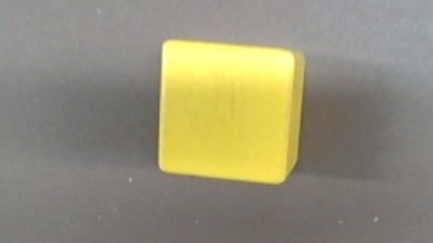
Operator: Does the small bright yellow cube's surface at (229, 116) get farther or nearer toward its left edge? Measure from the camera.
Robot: farther
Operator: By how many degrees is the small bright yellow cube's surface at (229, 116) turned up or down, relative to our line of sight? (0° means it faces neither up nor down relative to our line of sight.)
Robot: 5 deg down
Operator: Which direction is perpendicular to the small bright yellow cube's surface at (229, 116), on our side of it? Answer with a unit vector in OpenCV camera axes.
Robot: x=-0.20, y=0.09, z=-0.98
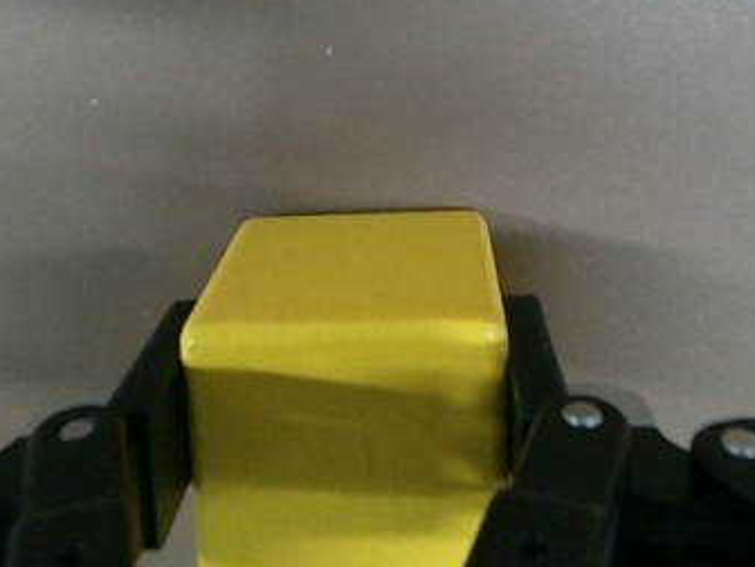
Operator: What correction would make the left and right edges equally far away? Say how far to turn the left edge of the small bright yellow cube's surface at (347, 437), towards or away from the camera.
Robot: turn it 4 deg towards the camera
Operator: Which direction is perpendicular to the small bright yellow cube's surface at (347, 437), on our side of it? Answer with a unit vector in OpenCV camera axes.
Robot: x=-0.04, y=0.38, z=-0.92
